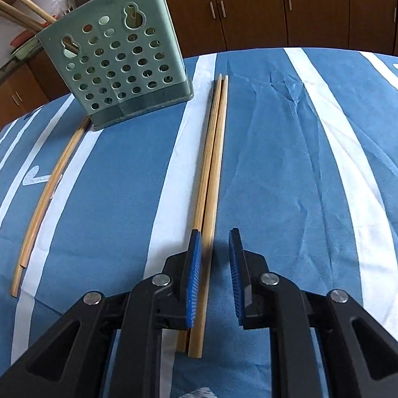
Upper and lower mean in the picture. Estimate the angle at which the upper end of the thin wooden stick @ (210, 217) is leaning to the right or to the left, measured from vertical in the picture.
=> right by 6°
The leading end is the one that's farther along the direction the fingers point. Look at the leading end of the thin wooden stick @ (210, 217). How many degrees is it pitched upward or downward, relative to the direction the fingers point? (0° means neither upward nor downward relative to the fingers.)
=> up by 39°
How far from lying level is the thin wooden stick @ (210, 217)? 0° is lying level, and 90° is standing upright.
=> 1°
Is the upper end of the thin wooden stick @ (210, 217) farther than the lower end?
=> yes
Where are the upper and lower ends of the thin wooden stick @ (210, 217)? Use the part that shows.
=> (225, 75) and (196, 358)
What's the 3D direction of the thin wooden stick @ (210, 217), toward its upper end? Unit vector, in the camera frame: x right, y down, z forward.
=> x=0.12, y=-0.85, z=0.51
